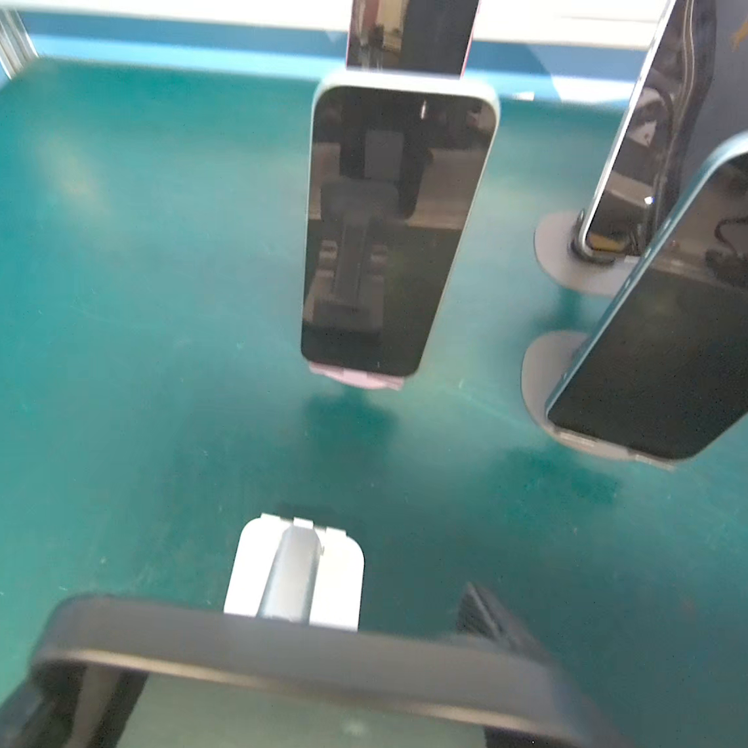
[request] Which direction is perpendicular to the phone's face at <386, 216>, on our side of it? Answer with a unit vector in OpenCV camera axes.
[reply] (-0.06, 0.72, -0.69)
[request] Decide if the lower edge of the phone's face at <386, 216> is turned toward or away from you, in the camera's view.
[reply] away from me
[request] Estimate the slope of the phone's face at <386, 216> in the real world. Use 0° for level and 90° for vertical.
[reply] 78°
